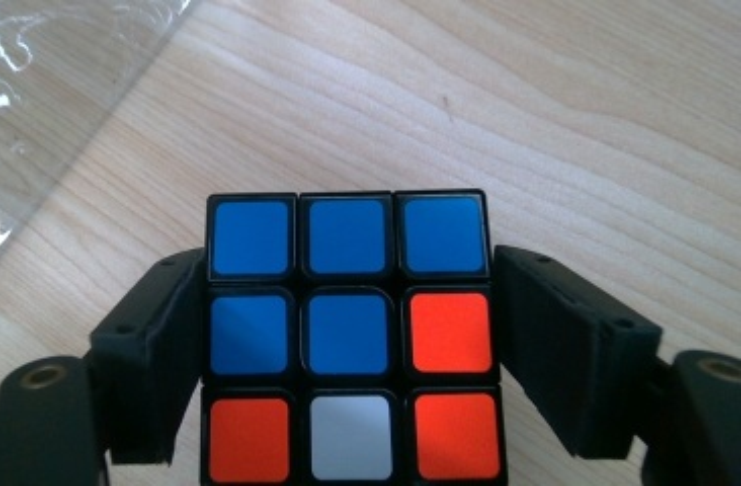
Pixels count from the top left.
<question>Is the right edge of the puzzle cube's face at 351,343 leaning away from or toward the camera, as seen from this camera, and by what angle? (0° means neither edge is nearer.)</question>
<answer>Away from the camera by 4 degrees.</answer>
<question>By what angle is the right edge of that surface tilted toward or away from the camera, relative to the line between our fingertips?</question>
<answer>Toward the camera by 1 degree.</answer>
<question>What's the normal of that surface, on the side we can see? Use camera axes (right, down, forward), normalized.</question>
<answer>x=0.11, y=-0.20, z=-0.97</answer>
